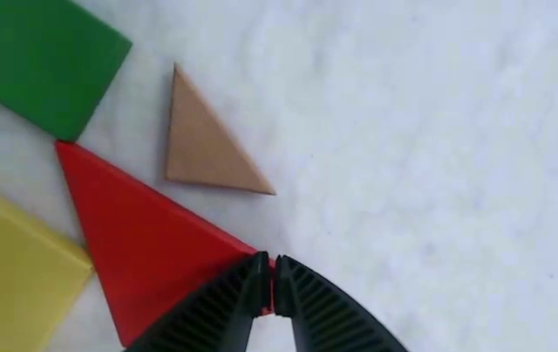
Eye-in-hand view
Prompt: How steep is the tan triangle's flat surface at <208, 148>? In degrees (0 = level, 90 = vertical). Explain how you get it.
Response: Normal (right, down, forward): (0.08, 0.06, -1.00)
Up: (0.05, 0.07, -1.00)
Result: 1°

